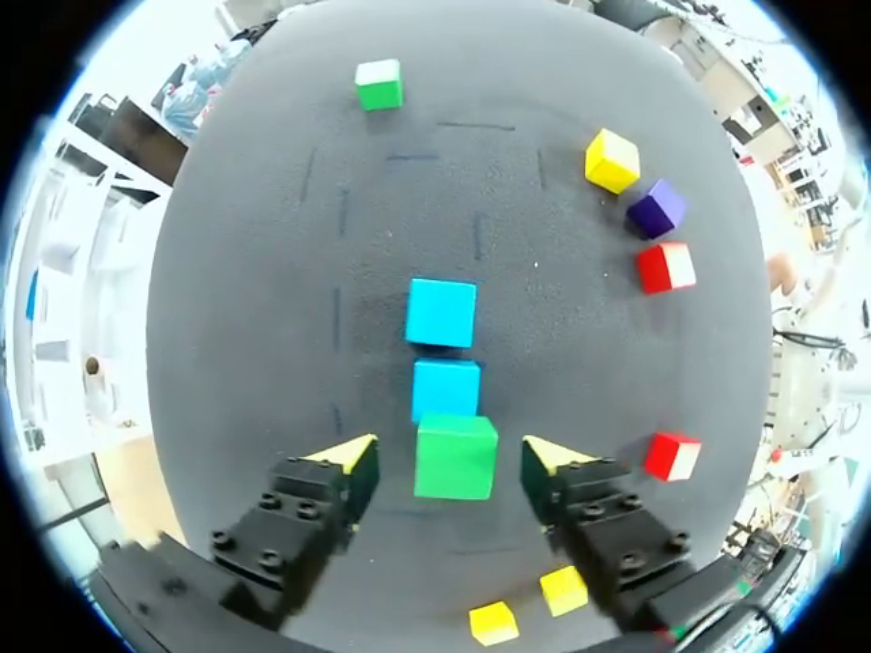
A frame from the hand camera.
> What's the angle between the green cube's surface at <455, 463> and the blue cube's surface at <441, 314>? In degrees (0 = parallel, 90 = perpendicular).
2°
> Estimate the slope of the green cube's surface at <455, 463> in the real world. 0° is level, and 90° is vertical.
2°
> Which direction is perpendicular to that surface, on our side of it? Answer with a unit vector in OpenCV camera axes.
[-0.03, -0.09, -1.00]
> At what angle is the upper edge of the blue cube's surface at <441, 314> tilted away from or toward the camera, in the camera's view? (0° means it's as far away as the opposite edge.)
6° away
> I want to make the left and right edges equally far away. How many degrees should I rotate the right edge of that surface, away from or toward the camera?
turn it 1° toward the camera
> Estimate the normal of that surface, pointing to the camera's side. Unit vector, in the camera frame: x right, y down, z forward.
[0.00, -0.06, -1.00]
